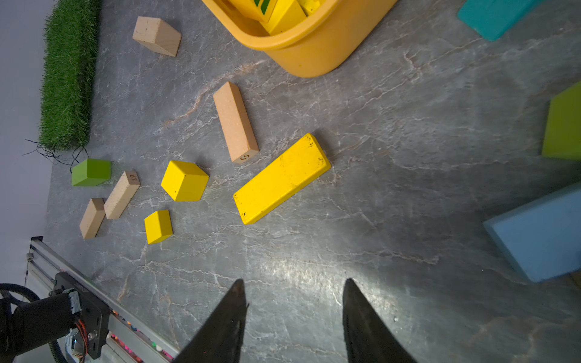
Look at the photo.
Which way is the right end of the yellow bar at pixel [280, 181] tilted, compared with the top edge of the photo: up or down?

up

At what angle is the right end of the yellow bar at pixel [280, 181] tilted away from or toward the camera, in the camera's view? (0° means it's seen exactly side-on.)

toward the camera by 24°

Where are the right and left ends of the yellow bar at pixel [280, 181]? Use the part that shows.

[322, 148] and [237, 214]

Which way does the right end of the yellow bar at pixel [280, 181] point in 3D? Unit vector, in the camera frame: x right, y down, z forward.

(0.76, -0.54, -0.35)

